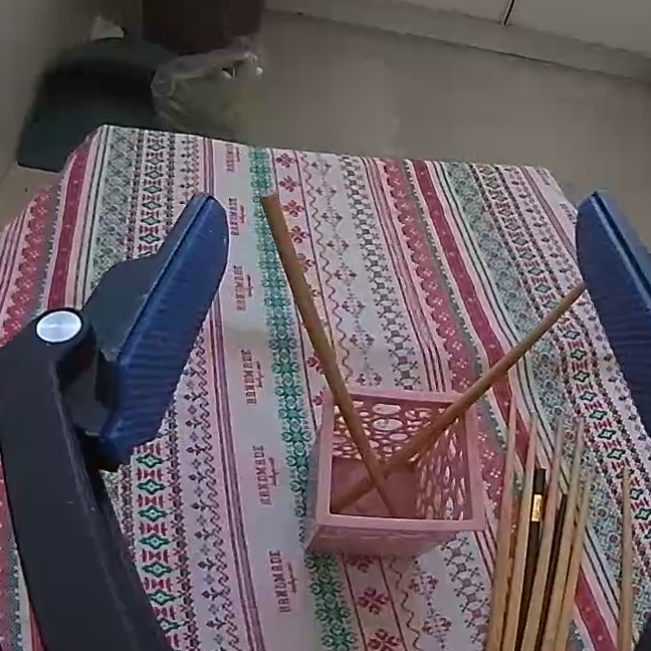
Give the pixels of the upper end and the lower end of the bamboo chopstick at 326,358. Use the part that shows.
267,194 and 395,516

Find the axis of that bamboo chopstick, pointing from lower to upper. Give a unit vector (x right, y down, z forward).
x=-0.30, y=-0.84, z=-0.45

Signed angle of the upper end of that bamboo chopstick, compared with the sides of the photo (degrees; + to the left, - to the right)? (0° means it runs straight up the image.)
22

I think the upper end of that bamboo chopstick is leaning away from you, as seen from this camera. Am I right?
no

